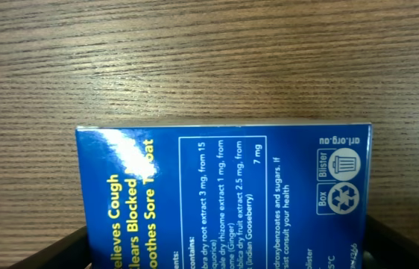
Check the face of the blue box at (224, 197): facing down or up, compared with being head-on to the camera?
down

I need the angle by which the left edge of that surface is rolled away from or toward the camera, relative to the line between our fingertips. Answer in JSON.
{"direction": "none", "degrees": 0}

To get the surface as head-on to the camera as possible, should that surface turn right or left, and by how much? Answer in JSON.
{"turn": "right", "degrees": 4}

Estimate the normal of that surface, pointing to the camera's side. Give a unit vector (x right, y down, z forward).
(-0.12, 0.10, -0.99)

